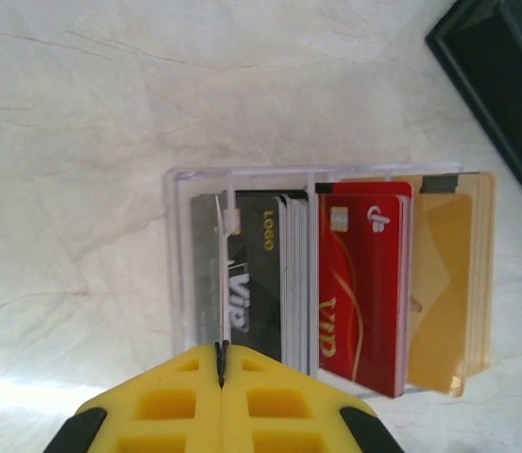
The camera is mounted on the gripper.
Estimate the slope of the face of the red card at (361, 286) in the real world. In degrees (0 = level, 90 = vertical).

65°

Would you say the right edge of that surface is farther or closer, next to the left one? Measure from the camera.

closer

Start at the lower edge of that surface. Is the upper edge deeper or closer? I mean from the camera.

closer

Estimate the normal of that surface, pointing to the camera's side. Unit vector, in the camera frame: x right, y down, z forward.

(-0.65, 0.08, -0.76)

